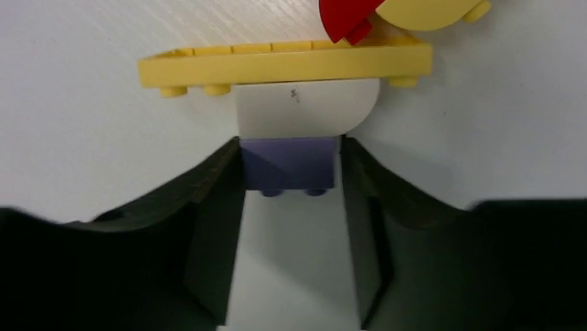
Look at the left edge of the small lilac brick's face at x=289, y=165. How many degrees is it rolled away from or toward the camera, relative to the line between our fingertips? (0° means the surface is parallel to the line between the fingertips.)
Away by 2°.
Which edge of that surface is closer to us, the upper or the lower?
Upper.
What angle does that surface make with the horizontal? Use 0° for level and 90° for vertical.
3°.
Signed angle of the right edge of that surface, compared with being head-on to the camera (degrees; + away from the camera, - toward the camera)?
-5
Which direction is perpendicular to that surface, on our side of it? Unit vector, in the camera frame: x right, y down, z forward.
x=-0.07, y=0.43, z=-0.90
